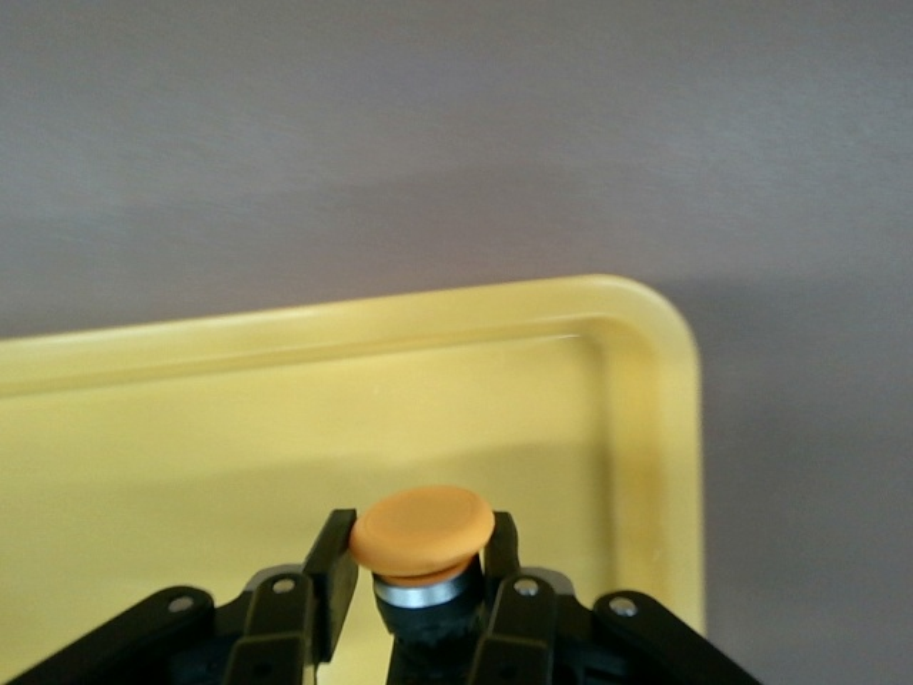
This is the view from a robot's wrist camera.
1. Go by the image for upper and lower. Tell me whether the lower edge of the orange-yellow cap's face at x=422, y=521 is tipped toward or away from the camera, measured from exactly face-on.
toward
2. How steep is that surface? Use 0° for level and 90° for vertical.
81 deg
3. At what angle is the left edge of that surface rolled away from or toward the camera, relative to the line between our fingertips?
2 deg away
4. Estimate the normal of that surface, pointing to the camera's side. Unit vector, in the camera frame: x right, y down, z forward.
(-0.04, -0.95, -0.32)
